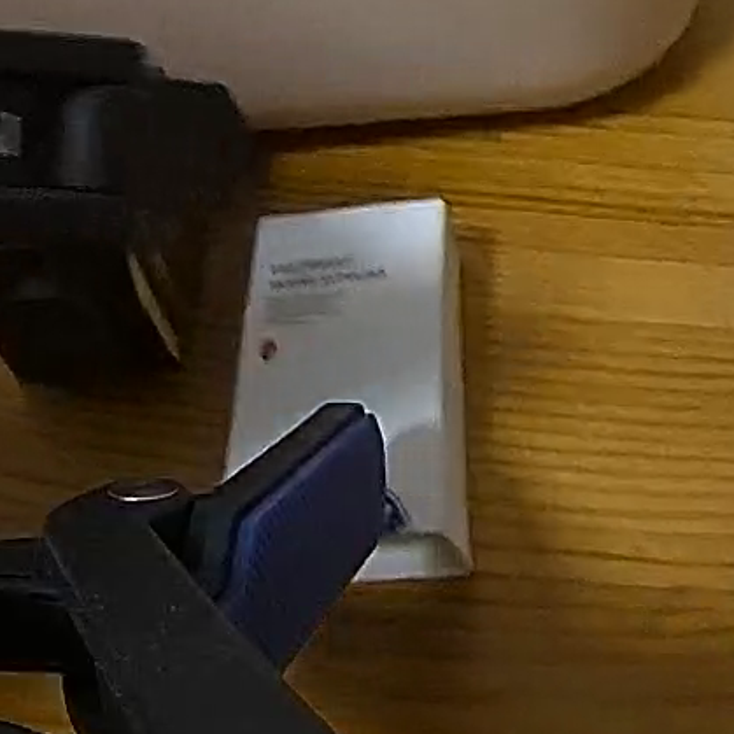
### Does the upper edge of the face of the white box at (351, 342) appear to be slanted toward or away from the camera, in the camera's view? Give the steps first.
Normal (right, down, forward): [-0.22, -0.56, -0.80]
Result: away from the camera

